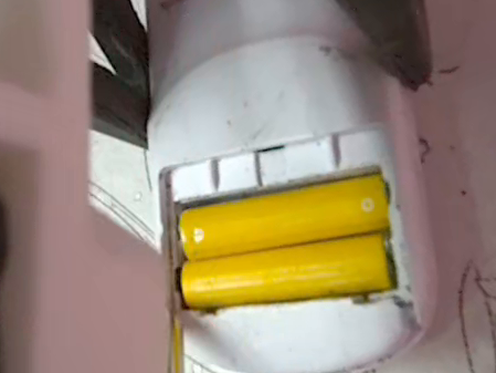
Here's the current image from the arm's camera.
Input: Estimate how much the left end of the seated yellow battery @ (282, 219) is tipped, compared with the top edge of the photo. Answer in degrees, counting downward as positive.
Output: 10
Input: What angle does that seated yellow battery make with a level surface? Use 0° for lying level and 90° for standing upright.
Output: 3°
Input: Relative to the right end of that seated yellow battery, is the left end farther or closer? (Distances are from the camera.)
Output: farther
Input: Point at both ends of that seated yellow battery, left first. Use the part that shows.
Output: (180, 237) and (389, 200)
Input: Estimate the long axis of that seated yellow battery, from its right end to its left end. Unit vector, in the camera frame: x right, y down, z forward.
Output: [-0.95, 0.17, 0.24]
